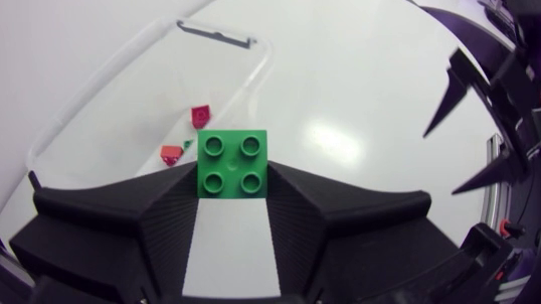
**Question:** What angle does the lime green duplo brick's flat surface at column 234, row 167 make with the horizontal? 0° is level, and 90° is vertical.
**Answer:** 24 degrees.

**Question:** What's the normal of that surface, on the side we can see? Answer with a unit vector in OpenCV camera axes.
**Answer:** (0.15, -0.02, -0.99)

